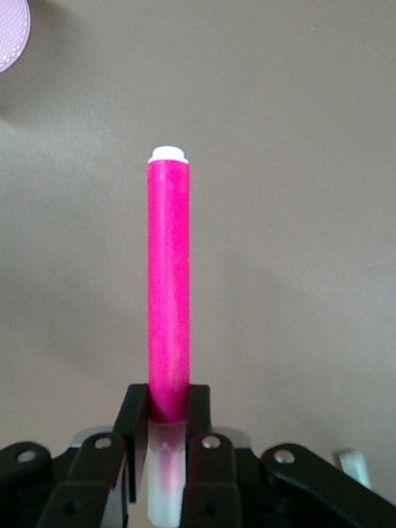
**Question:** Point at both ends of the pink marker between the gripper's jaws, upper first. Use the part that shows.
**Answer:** column 169, row 147 and column 167, row 527

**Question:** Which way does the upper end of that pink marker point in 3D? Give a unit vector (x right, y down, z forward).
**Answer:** (0.01, -1.00, -0.03)

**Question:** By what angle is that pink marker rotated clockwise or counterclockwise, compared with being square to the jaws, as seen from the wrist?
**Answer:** CW by 2°

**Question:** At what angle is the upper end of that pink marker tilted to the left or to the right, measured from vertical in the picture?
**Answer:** 0°

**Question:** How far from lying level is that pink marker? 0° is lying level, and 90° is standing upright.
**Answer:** 2°

